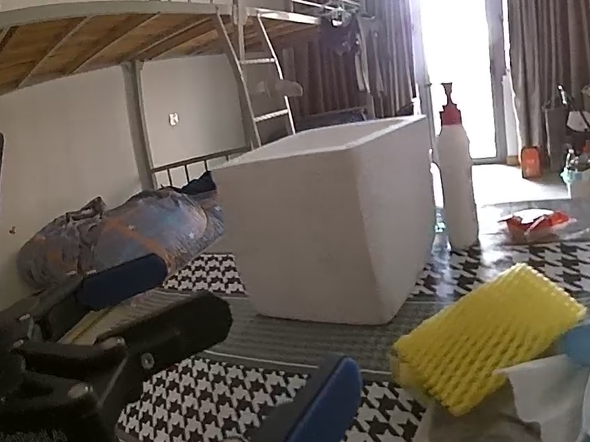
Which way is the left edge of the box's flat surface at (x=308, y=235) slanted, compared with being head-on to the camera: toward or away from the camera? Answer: Away
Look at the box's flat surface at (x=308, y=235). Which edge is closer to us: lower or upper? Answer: Upper
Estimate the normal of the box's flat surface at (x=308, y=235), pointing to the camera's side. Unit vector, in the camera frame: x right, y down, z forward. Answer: [-0.56, 0.37, -0.74]
